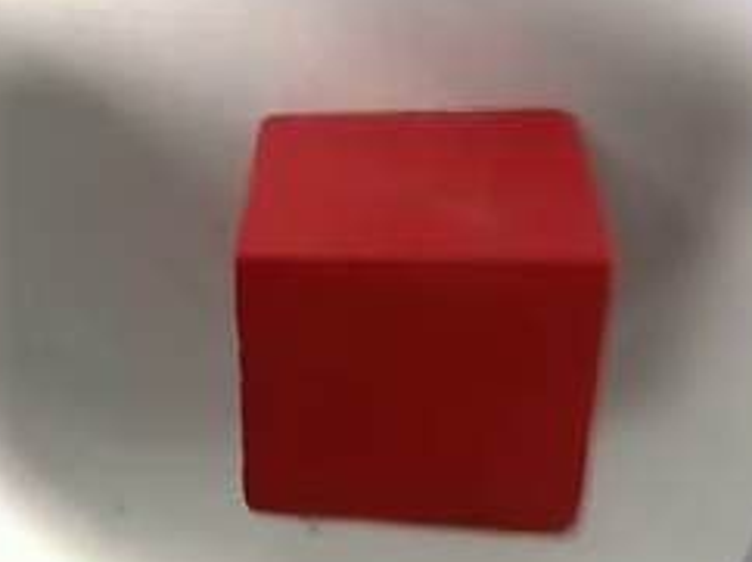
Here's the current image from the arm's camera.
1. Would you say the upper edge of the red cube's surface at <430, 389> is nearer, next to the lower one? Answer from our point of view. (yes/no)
yes
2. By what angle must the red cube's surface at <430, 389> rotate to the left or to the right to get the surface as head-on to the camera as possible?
turn it left by 2°
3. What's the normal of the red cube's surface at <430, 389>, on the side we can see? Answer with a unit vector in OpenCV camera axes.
(0.00, 0.47, -0.88)
